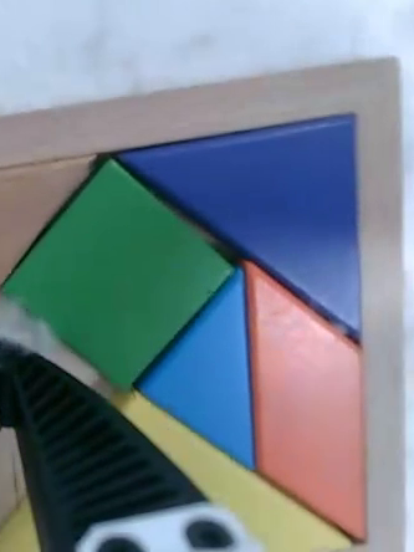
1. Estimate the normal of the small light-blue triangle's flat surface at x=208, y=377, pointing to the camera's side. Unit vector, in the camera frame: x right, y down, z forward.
[0.32, 0.31, -0.89]
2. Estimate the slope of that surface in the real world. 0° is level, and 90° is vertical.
3°
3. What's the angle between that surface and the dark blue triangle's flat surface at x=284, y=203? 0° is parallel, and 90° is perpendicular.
1°
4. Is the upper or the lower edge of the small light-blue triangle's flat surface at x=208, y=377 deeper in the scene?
lower
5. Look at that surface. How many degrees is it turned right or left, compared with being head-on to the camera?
21° right
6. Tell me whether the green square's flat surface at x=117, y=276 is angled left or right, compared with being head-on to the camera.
right
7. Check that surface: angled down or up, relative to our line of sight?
down
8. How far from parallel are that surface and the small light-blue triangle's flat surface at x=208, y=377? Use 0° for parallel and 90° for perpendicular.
2°
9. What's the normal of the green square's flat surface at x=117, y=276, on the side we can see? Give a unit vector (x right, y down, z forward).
[0.30, 0.31, -0.90]
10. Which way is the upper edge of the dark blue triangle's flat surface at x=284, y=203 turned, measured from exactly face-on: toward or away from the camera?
toward
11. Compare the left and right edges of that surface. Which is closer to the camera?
left
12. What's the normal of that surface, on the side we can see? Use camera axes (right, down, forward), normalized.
[0.34, 0.30, -0.89]
